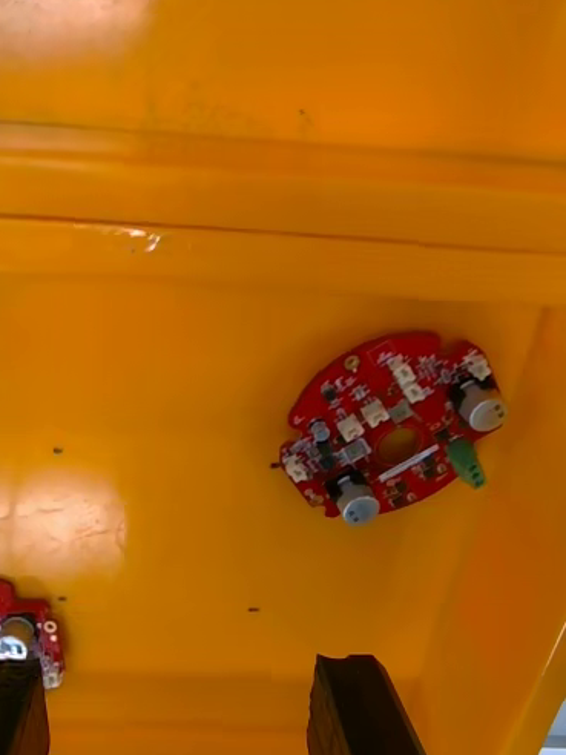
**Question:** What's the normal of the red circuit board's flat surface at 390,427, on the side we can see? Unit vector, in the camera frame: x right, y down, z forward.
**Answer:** (0.27, 0.51, -0.82)

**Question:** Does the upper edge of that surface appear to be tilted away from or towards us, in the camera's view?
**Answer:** Towards.

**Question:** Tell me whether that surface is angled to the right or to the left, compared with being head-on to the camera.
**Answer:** Right.

